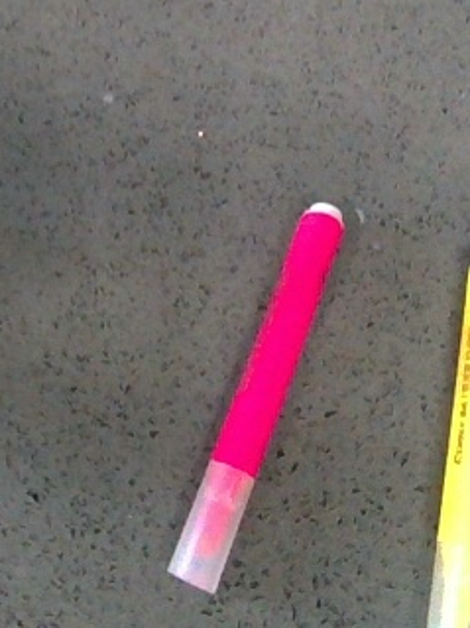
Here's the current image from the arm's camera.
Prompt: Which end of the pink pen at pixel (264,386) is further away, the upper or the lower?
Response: Upper

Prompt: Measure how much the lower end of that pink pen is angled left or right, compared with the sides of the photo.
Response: 20 deg left

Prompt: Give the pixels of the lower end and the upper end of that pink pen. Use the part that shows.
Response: (192,584) and (328,204)

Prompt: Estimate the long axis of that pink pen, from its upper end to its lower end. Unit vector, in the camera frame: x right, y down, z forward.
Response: [-0.36, 0.89, -0.28]

